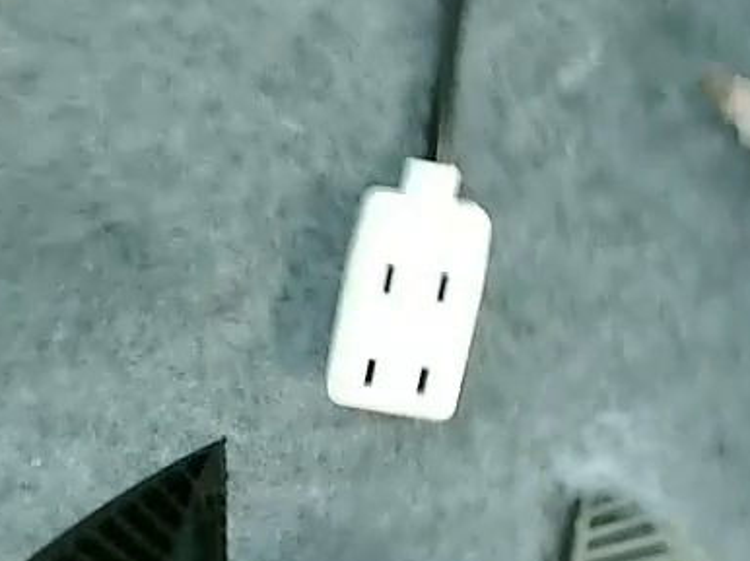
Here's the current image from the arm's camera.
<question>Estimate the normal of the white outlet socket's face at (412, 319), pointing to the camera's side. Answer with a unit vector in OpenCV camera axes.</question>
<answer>x=-0.01, y=0.15, z=-0.99</answer>
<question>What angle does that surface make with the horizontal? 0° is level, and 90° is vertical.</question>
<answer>4°</answer>
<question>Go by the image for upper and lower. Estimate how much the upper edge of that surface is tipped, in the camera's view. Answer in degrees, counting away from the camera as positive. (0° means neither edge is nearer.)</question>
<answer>-11</answer>
